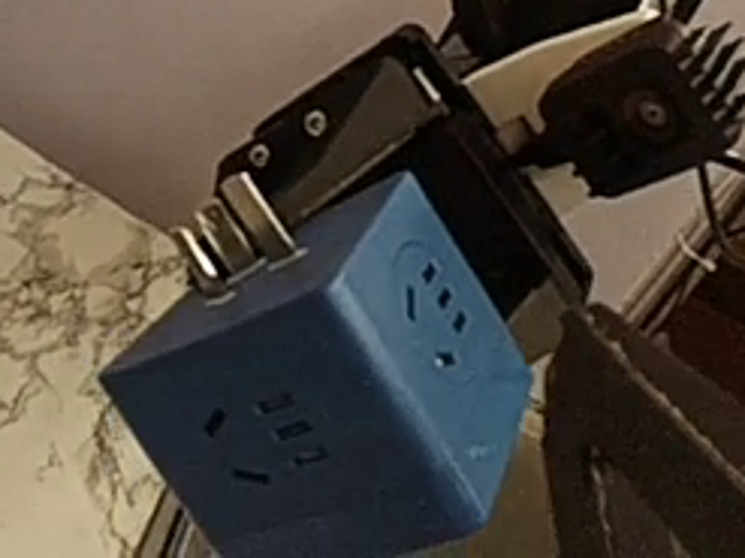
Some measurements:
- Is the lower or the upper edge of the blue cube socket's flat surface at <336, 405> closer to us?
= Upper.
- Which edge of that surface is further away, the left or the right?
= Left.
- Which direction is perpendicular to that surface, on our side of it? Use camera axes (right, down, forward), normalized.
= (-0.26, 0.45, -0.85)
